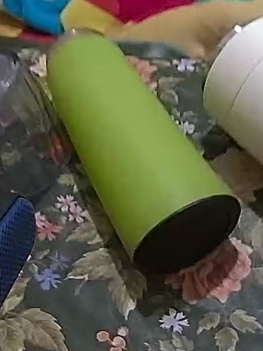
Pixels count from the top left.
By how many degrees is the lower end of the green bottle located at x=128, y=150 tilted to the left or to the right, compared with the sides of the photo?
30 degrees to the right
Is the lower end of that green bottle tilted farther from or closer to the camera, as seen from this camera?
closer to the camera
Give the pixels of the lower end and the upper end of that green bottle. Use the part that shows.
x=197, y=261 and x=65, y=34
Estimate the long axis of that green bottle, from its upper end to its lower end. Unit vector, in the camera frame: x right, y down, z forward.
[0.41, 0.72, -0.57]
